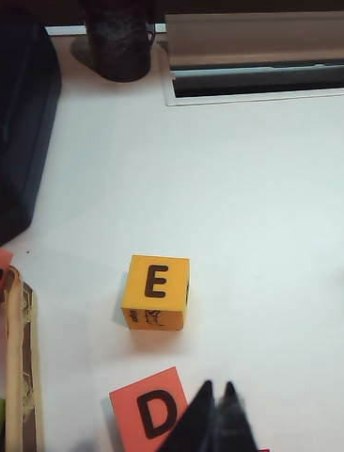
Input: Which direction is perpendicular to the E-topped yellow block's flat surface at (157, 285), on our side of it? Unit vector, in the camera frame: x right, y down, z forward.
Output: (-0.05, -0.55, -0.83)
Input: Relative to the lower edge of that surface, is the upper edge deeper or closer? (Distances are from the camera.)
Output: deeper
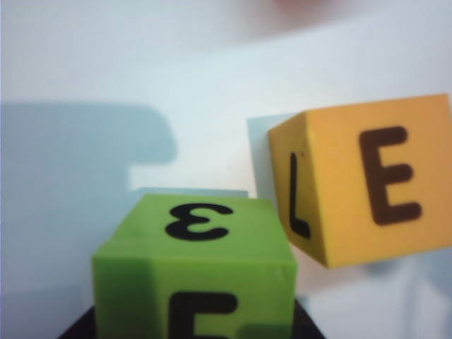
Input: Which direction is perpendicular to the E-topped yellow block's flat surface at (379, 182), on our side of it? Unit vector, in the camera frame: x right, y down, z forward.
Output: (0.10, -0.06, -0.99)
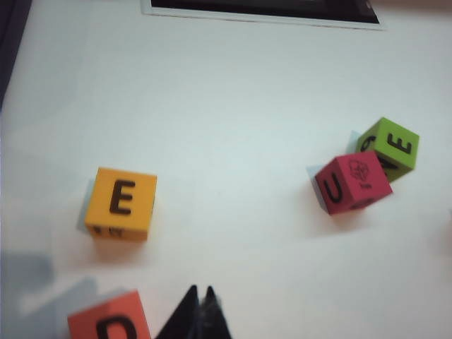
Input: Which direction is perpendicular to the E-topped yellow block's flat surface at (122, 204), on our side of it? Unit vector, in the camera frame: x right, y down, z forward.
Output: (0.21, -0.42, -0.88)
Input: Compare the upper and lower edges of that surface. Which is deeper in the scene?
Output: the upper edge
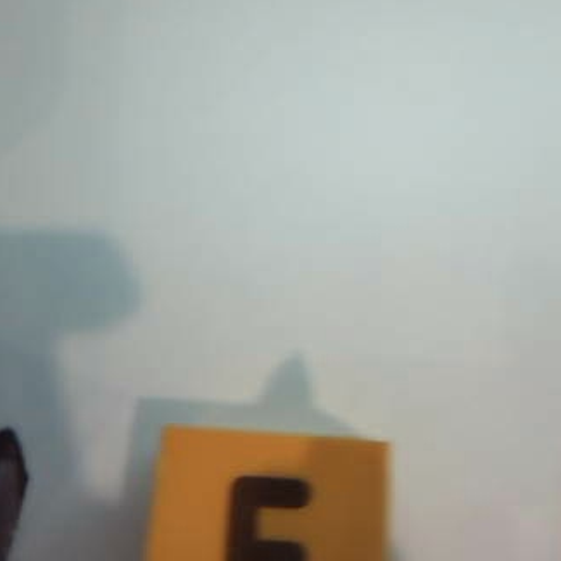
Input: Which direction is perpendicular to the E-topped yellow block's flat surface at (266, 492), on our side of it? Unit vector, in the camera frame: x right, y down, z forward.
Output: (-0.03, -0.22, -0.98)
